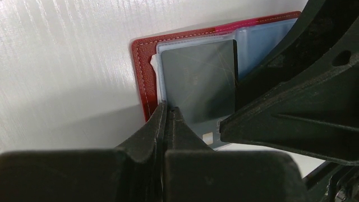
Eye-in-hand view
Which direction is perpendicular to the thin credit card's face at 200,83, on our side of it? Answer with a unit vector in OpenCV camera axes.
(0.38, 0.31, -0.87)
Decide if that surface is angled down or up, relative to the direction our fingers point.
Up
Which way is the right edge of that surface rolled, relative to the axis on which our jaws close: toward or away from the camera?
Away from the camera
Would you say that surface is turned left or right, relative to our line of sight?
Right
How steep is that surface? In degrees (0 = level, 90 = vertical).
6 deg
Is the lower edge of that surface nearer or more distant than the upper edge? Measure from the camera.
More distant
